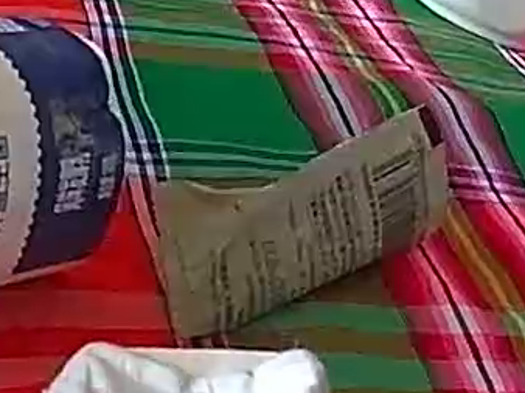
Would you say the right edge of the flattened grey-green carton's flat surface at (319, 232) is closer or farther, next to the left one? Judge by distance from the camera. farther
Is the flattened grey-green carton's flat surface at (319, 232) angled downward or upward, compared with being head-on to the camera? down
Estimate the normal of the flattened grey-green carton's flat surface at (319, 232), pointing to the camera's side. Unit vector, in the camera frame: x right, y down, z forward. [0.70, 0.13, -0.70]
